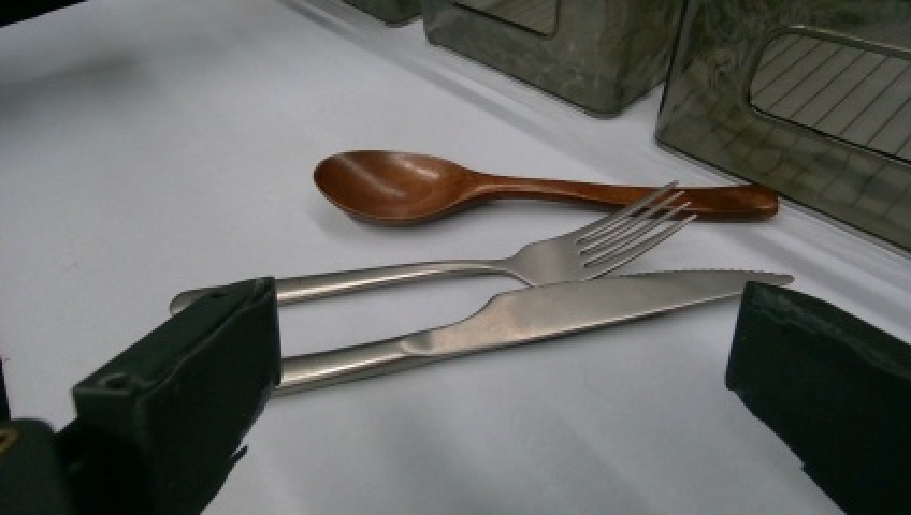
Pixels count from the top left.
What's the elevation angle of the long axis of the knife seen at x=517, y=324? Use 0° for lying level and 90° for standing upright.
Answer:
1°
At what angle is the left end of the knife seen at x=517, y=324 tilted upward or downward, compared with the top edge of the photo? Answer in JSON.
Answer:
{"direction": "down", "degrees": 13}
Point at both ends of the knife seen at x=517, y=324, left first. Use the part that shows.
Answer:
x=273, y=379 and x=786, y=262
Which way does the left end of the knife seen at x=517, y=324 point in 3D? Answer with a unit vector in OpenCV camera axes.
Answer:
x=-0.98, y=0.22, z=-0.02
